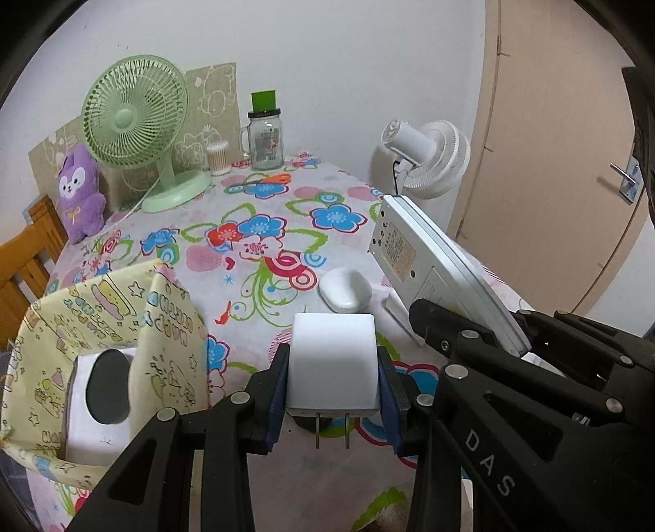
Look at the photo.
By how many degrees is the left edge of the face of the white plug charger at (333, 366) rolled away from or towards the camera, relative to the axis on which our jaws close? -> towards the camera by 3 deg
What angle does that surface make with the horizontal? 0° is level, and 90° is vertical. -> 8 deg
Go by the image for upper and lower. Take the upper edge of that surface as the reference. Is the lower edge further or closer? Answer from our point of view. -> closer
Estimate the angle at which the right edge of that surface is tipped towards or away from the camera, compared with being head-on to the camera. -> away from the camera by 5 deg
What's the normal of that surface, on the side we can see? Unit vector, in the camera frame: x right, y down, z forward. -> (0.06, -0.65, -0.76)
